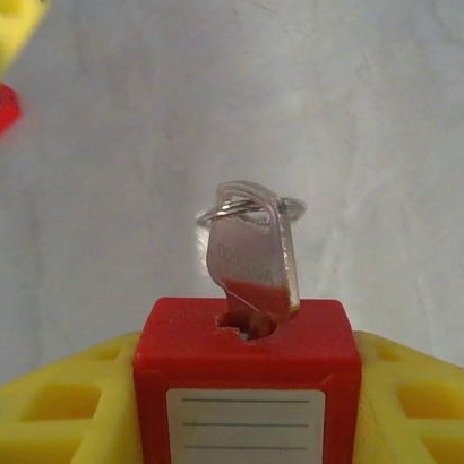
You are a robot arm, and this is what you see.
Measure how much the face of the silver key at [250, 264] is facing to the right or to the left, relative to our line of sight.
40° left
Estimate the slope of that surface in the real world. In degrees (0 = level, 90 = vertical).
21°
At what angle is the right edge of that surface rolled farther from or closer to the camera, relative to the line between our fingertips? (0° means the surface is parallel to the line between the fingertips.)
41° closer
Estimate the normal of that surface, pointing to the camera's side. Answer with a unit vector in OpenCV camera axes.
x=-0.67, y=0.00, z=-0.74
